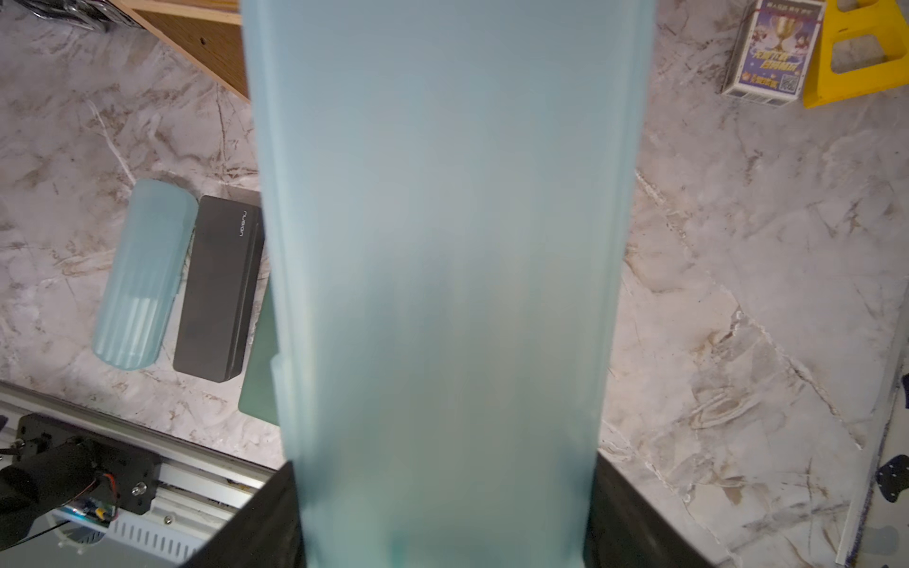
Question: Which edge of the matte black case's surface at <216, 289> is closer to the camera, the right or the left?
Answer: Right

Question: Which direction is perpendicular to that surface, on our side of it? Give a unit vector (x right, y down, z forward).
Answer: x=-0.11, y=-0.01, z=-0.99

